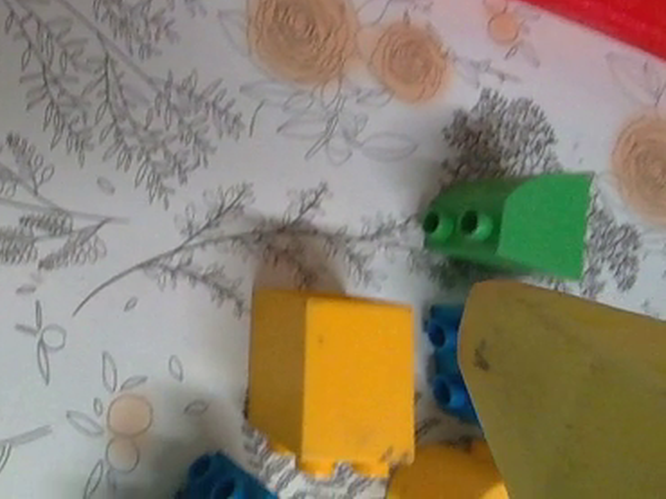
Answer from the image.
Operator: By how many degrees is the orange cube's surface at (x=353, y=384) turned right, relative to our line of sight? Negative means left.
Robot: 31
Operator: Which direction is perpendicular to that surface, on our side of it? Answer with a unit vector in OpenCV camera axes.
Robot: [0.50, 0.02, -0.87]
